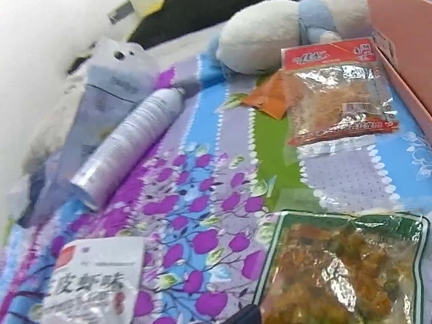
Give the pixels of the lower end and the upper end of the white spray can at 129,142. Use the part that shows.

83,201 and 181,87

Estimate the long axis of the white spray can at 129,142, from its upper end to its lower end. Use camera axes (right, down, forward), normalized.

[-0.48, 0.68, -0.55]

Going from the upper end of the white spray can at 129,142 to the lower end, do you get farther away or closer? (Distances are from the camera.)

Closer.

